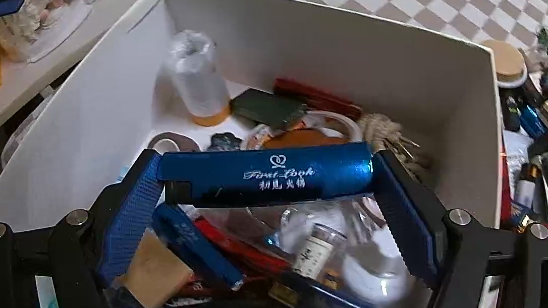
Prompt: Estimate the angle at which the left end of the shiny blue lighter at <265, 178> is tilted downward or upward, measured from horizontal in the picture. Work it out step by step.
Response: Ends: left <157, 181>; right <373, 167>
Result: 4 degrees down

